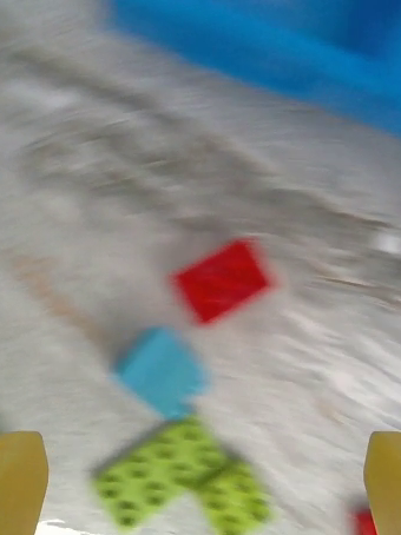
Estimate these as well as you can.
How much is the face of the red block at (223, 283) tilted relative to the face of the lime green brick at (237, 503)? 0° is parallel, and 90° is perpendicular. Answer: 3°
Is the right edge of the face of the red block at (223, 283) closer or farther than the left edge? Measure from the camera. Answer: farther
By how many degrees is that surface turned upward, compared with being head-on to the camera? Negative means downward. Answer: 6
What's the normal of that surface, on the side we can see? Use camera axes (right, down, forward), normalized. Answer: x=0.23, y=-0.13, z=-0.96
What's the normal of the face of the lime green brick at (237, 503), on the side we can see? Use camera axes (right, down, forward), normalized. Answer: x=0.23, y=-0.19, z=-0.96
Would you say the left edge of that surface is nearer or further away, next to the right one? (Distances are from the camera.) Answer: nearer
